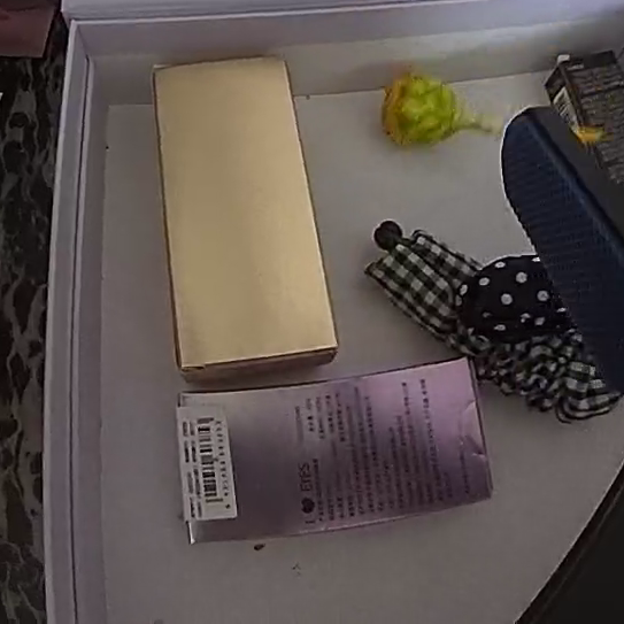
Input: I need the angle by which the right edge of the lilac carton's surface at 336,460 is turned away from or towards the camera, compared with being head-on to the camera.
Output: away by 8 deg
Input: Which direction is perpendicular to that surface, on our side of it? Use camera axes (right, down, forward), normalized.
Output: x=0.11, y=-0.17, z=-0.98
